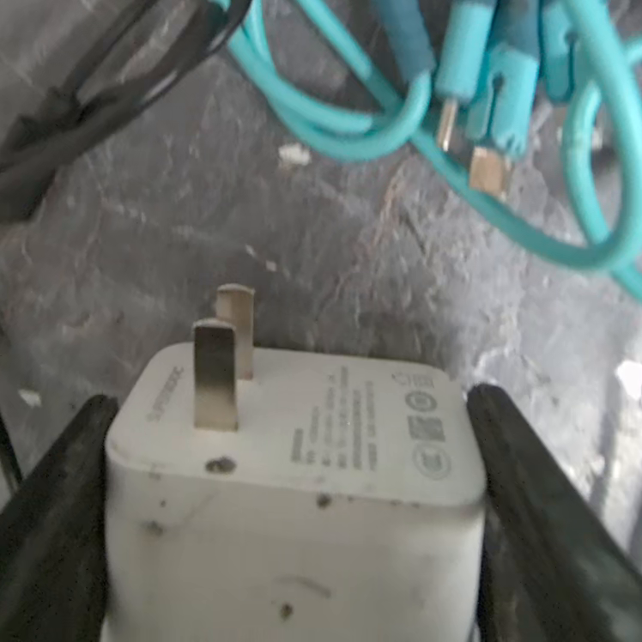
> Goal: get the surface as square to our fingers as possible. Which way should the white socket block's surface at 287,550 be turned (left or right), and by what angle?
Turn it right by 7 degrees.
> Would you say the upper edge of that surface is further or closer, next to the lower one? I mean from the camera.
Closer.
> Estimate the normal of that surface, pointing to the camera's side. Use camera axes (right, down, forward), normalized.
[-0.05, 0.39, -0.92]
